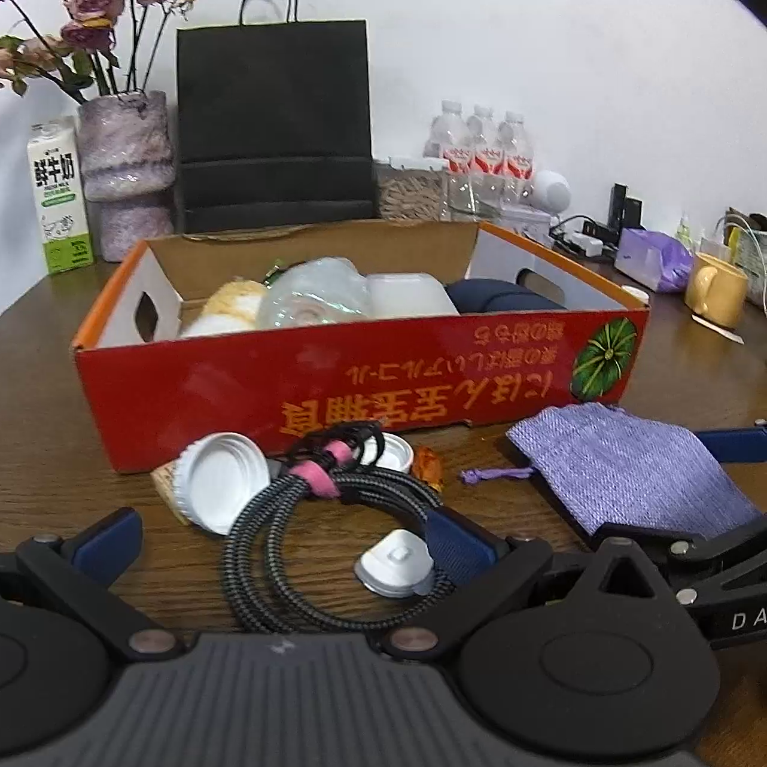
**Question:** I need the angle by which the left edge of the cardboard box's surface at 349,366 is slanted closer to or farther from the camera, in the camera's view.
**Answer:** 18 degrees closer to the camera

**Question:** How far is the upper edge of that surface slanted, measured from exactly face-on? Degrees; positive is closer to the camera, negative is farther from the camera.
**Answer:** 33

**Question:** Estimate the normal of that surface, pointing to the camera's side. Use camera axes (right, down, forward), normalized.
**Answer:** [0.32, 0.56, -0.76]

